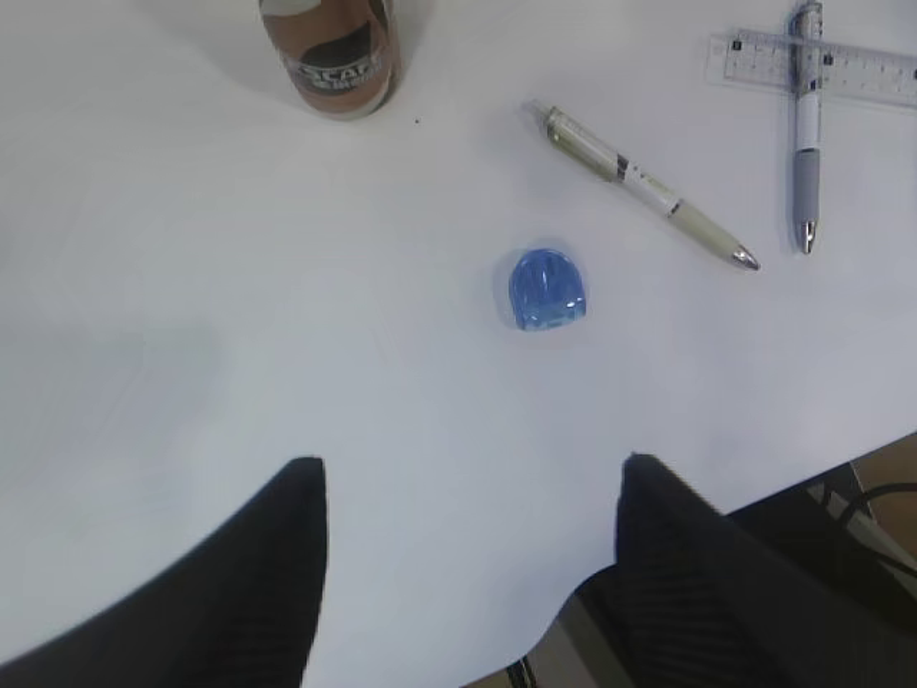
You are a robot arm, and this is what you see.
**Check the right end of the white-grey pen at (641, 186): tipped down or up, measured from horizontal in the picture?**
down

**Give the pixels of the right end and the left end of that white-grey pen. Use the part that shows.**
(760, 267) and (528, 107)

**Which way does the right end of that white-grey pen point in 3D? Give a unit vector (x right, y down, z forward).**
x=0.81, y=0.58, z=-0.03

